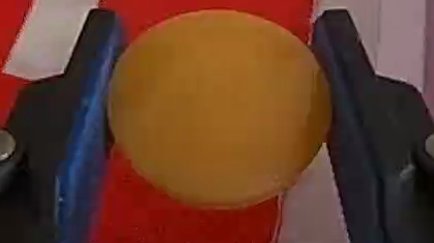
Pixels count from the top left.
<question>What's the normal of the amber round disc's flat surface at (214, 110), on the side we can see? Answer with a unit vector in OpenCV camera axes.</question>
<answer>(-0.02, -0.29, -0.96)</answer>
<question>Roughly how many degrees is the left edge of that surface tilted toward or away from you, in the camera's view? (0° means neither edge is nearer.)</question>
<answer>Away by 1 degree.</answer>
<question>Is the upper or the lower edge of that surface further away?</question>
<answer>Upper.</answer>
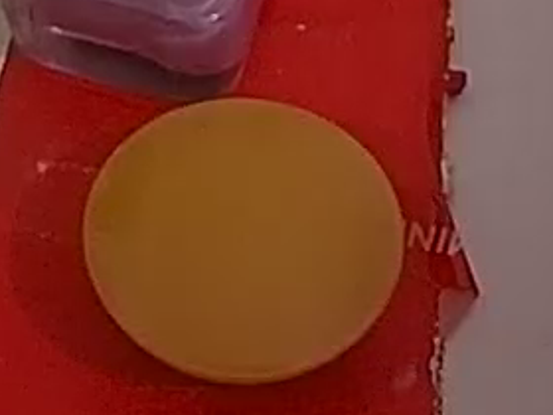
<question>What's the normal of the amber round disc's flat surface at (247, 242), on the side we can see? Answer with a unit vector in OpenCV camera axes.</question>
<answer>(0.05, -0.36, -0.93)</answer>
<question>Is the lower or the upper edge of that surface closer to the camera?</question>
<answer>Lower.</answer>
